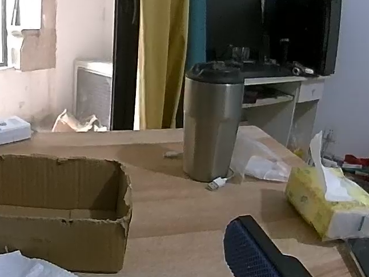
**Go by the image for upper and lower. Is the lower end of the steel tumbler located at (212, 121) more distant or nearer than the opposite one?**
more distant

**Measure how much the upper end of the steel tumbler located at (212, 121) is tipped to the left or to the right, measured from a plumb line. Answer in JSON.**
{"direction": "left", "degrees": 3}

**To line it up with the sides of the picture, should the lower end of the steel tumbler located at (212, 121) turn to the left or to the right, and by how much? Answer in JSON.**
{"turn": "right", "degrees": 5}

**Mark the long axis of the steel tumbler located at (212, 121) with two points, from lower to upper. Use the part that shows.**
(205, 182) and (215, 60)

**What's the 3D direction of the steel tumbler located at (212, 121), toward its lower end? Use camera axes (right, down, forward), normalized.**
x=-0.06, y=0.92, z=0.38

